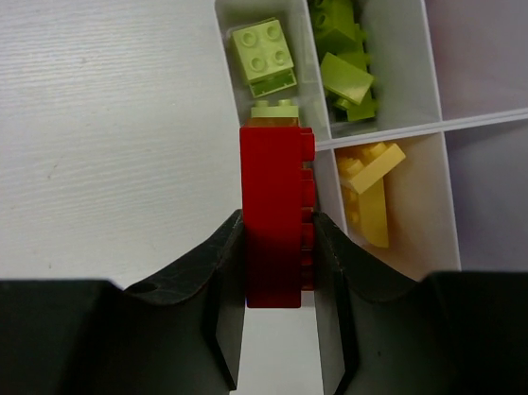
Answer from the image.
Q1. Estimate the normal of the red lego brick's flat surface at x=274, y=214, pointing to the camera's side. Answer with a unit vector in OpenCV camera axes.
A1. (-0.07, 0.24, -0.97)

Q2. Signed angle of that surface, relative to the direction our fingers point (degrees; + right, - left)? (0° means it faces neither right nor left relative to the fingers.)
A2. -1

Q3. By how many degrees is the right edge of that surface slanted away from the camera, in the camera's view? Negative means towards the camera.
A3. -2

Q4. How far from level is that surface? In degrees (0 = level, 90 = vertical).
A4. 7°

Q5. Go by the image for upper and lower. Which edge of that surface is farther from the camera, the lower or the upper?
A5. the lower edge

